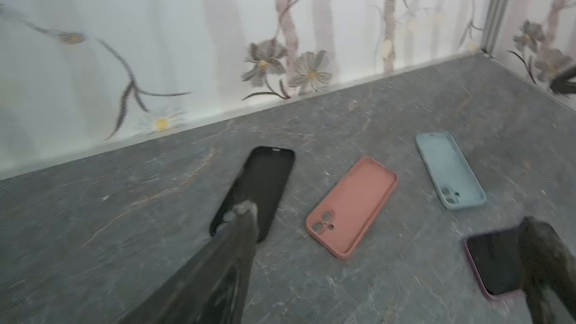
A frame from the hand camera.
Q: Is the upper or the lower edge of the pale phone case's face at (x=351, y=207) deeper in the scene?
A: Upper.
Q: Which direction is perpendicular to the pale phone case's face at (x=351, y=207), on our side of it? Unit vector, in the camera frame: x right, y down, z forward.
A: x=-0.08, y=-0.68, z=-0.73
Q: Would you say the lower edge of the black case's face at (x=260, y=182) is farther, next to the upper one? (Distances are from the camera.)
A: No.
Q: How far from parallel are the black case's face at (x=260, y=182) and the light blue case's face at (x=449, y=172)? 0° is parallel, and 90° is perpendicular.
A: 0°.
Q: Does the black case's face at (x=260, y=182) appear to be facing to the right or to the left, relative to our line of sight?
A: Left.
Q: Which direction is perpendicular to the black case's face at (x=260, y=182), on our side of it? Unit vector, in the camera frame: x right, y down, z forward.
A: x=-0.08, y=-0.68, z=-0.73
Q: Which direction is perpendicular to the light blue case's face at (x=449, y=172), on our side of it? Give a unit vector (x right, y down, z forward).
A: x=-0.08, y=-0.68, z=-0.73
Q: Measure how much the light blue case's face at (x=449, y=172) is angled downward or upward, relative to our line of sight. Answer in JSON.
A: {"direction": "up", "degrees": 43}
